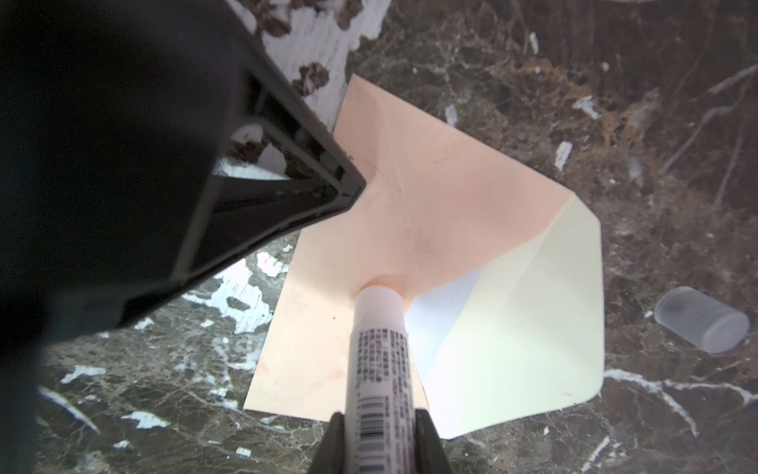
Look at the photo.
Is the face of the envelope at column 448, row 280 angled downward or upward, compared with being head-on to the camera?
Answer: down
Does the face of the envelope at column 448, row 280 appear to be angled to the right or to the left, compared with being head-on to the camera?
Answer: right
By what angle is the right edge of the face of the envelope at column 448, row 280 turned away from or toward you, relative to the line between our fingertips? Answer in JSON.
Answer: {"direction": "away", "degrees": 6}
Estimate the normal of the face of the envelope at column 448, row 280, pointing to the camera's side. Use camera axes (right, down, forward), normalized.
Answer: (0.13, 0.36, -0.92)
